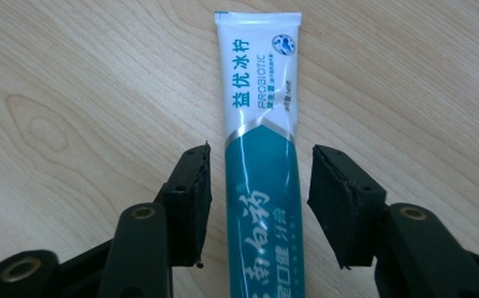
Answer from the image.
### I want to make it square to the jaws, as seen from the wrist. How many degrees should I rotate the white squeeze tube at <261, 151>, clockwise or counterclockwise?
turn it 2° clockwise

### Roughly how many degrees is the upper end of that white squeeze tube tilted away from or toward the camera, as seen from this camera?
20° away from the camera

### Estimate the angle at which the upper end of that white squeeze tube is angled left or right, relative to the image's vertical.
3° left

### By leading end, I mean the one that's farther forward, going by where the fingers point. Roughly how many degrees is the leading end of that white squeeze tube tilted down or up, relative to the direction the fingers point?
56° up

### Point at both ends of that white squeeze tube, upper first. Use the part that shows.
<254, 8> and <268, 297>

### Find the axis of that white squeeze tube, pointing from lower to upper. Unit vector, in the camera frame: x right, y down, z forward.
(-0.02, -0.96, 0.28)

